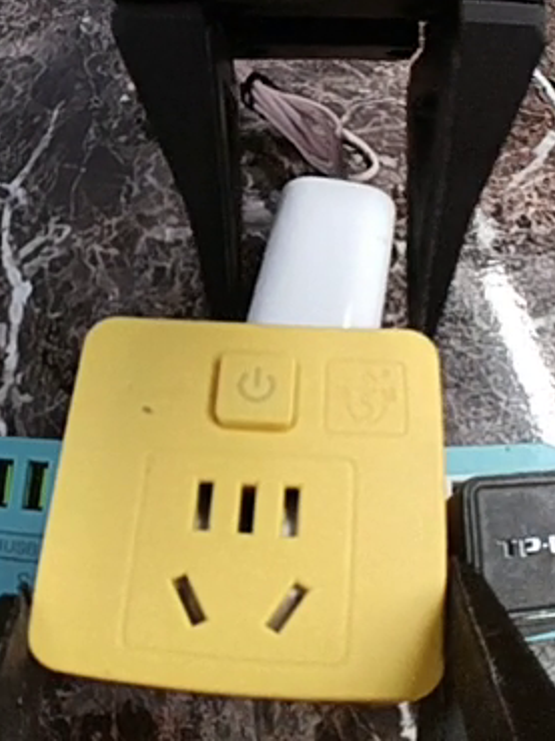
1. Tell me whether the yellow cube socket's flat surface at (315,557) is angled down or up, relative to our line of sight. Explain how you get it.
Normal (right, down, forward): x=0.03, y=-0.40, z=-0.92
Result: up
